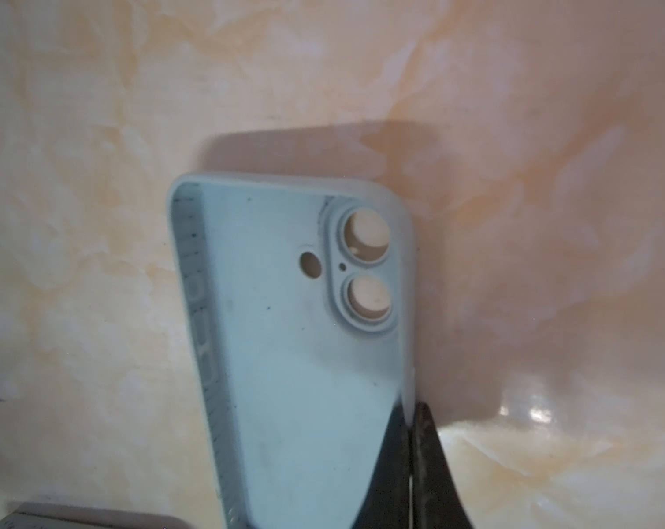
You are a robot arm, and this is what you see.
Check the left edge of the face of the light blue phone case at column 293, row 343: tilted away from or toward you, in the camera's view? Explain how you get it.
Normal (right, down, forward): (-0.47, 0.30, -0.83)
Result: away

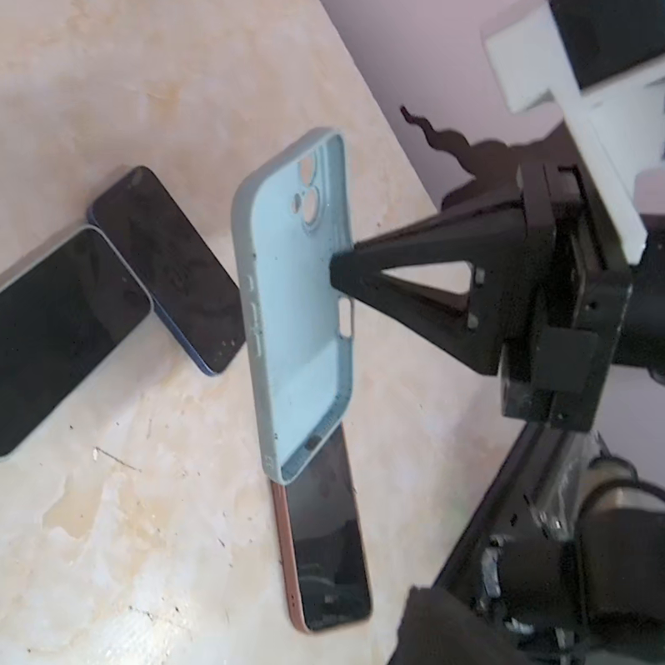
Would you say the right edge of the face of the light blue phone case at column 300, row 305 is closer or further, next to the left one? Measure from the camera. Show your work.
Normal (right, down, forward): (0.88, 0.19, -0.43)
Result: further

